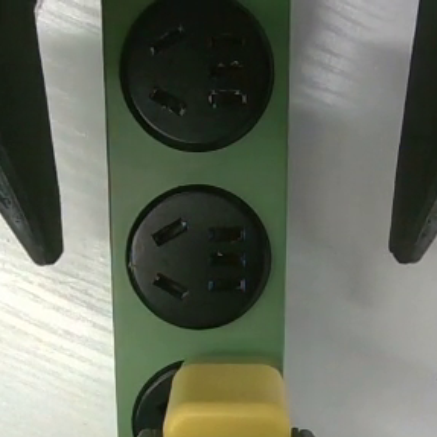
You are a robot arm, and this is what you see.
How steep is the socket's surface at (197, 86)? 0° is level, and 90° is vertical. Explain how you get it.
Normal (right, down, forward): [0.02, 0.04, -1.00]
Up: [0.02, -0.03, -1.00]
Result: 4 deg.
